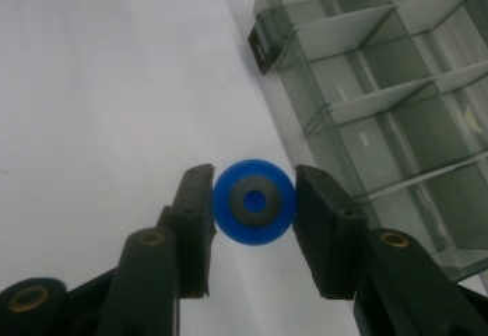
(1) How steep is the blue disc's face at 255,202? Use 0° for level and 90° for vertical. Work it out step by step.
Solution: Normal (right, down, forward): (-0.08, 0.01, -1.00)
Up: (0.16, -0.23, -0.96)
Result: 20 deg
